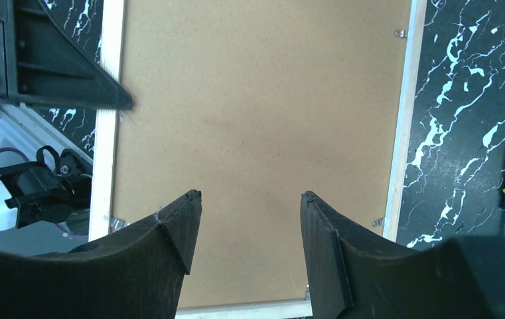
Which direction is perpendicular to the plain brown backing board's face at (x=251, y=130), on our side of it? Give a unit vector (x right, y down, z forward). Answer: x=0.30, y=0.05, z=-0.95
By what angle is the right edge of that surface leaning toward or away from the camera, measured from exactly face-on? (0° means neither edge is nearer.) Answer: 17 degrees away from the camera.
